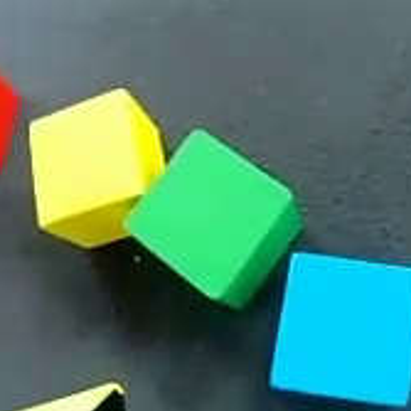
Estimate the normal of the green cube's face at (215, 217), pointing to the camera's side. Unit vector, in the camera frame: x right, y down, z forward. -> (-0.24, -0.27, -0.93)
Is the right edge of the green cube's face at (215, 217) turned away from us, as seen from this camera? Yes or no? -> no
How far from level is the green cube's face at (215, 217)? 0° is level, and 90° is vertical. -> 0 deg
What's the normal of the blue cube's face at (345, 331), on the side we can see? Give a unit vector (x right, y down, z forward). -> (-0.24, -0.29, -0.93)
